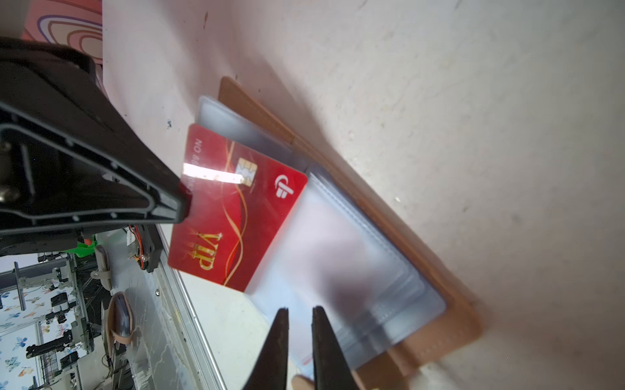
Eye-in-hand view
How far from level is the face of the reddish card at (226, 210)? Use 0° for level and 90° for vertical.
42°
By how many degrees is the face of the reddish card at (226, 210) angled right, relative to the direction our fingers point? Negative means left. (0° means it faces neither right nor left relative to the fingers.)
-2
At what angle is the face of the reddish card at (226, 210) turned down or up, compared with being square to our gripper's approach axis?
0°
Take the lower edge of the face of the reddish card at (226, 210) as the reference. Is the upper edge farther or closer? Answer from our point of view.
Closer
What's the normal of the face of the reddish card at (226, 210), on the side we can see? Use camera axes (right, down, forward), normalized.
(0.02, 0.45, -0.89)
